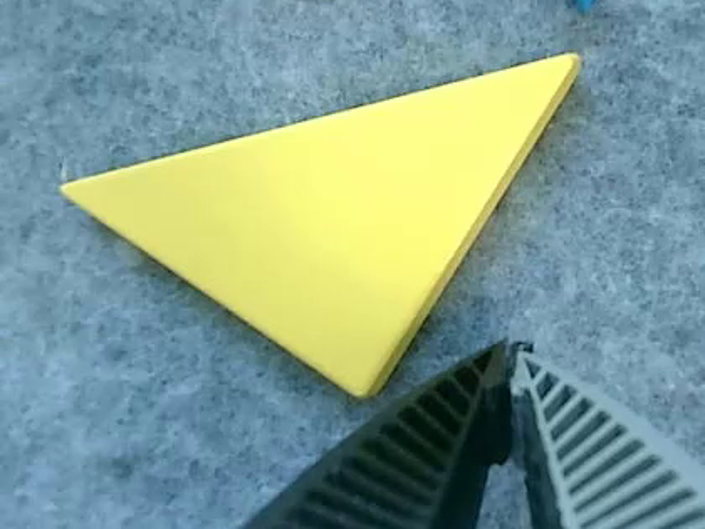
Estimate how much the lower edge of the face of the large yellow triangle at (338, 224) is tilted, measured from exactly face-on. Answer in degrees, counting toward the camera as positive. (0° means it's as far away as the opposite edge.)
8
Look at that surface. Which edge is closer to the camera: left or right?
the right edge
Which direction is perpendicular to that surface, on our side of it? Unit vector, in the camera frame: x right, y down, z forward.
[-0.36, -0.07, -0.93]
